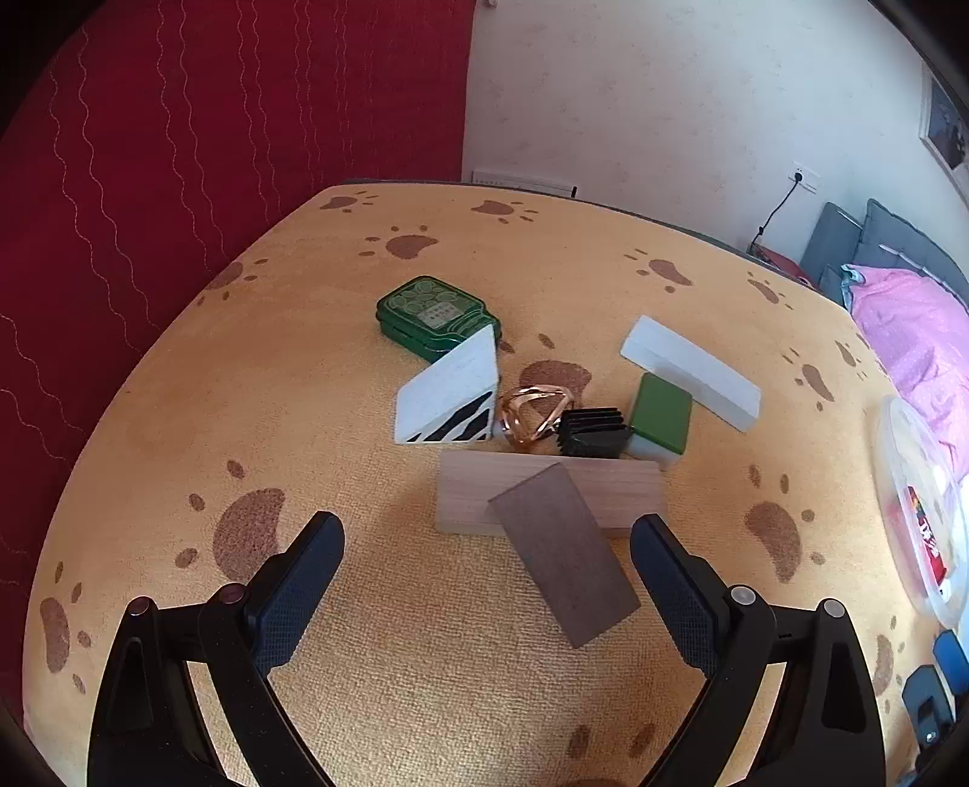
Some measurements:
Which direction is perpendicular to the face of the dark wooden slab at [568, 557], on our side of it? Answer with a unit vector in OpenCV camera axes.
x=0.07, y=-0.29, z=-0.96
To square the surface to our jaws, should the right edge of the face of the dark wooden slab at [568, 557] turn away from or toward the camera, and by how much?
turn it 3° toward the camera
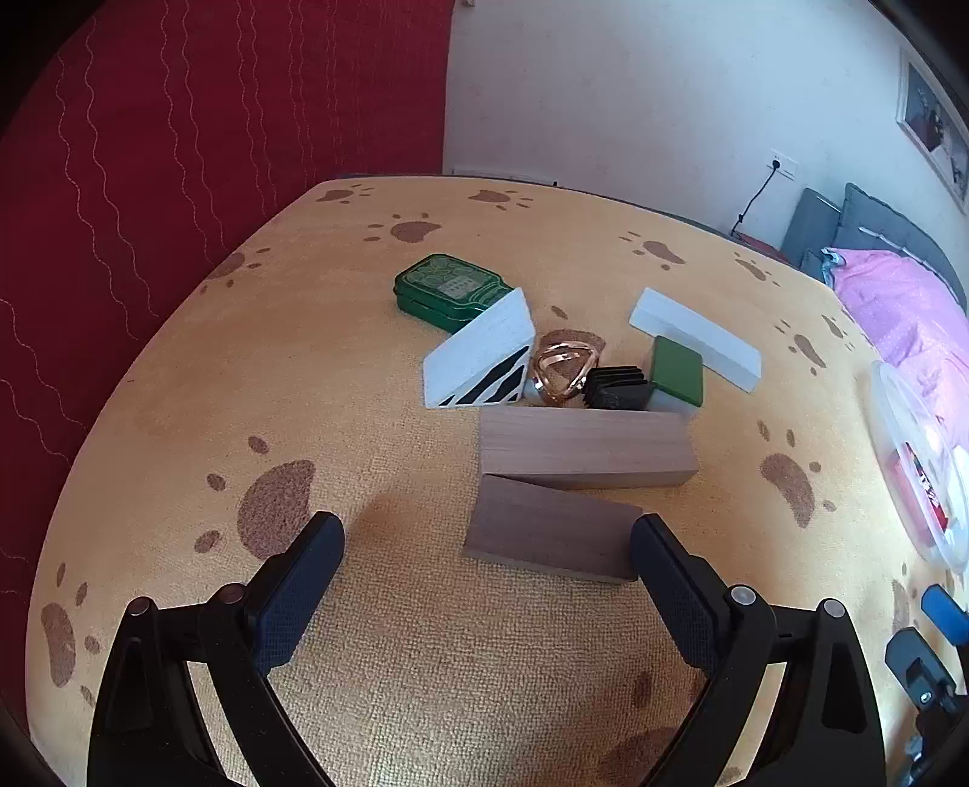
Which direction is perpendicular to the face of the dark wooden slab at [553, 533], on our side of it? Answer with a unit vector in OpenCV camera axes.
x=0.09, y=-0.60, z=-0.79
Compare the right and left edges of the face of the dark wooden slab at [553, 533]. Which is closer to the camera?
left
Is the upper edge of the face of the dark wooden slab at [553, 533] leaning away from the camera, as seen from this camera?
yes
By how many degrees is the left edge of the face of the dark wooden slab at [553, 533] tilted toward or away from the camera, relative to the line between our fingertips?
4° toward
